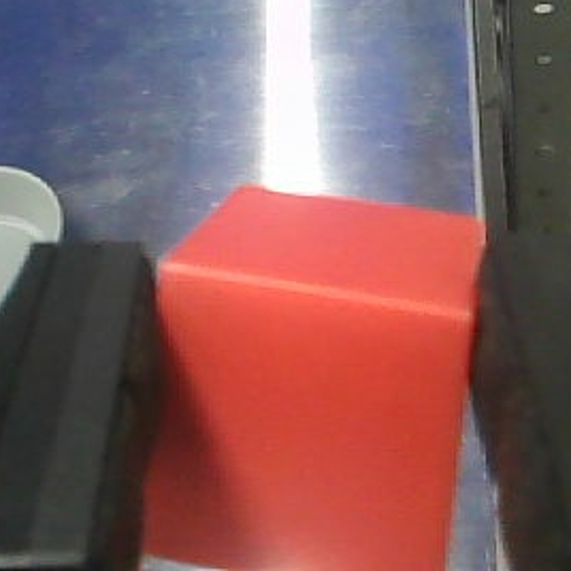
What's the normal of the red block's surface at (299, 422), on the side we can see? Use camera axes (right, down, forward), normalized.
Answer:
(-0.19, 0.47, -0.86)
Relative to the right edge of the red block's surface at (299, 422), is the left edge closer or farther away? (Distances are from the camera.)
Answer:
farther away
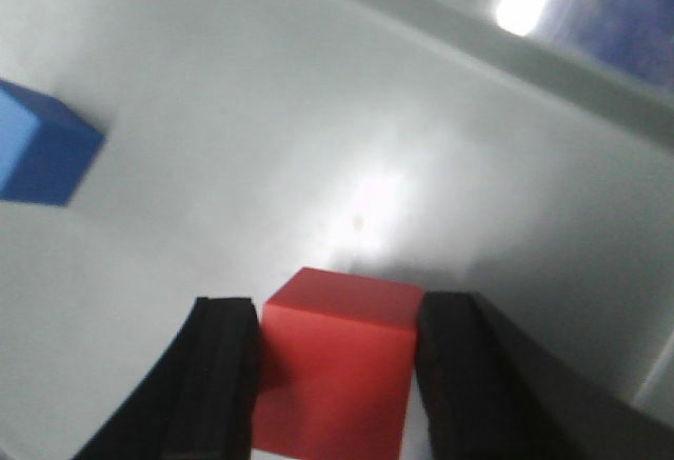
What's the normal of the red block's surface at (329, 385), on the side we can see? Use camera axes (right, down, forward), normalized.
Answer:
(-0.17, 0.20, -0.97)
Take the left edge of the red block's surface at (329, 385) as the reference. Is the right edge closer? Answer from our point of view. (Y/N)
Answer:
Y
